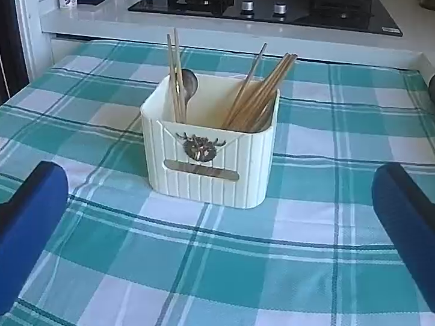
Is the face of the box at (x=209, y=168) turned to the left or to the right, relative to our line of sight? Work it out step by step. Normal (right, down, forward): x=-0.23, y=0.64, z=-0.73
Result: Left
